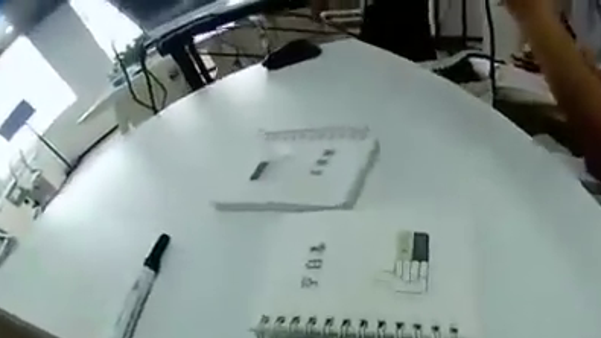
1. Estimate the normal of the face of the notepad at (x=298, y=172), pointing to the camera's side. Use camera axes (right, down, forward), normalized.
[-0.30, -0.76, -0.58]
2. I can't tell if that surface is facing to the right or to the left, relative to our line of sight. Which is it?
to the left
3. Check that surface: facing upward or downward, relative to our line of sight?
upward
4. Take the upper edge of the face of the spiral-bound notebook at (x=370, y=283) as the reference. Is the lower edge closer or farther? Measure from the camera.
closer
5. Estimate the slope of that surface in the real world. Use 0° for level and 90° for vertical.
1 degree
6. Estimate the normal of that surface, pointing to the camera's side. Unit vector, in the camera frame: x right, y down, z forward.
[-0.28, -0.78, -0.55]
